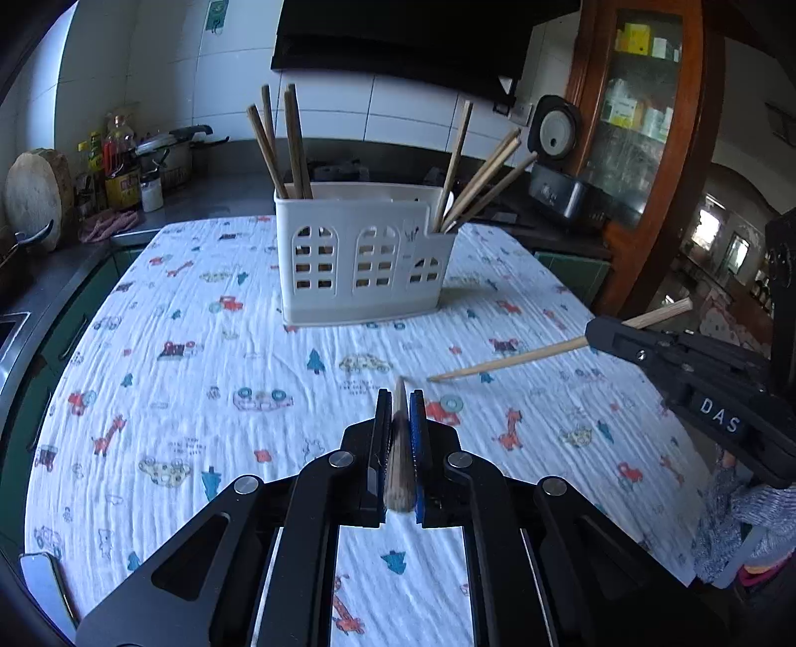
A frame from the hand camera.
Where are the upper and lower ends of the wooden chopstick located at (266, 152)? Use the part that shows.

(250, 105) and (284, 199)

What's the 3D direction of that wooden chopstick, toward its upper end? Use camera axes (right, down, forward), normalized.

x=-0.03, y=-0.44, z=-0.90

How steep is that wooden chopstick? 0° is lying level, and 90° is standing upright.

63°

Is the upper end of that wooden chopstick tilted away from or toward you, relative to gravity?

toward me

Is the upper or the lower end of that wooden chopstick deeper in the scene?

the lower end

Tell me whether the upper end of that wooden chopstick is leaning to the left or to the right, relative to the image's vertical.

to the left

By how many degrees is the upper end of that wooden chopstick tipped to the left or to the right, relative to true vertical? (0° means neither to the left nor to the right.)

20° to the left

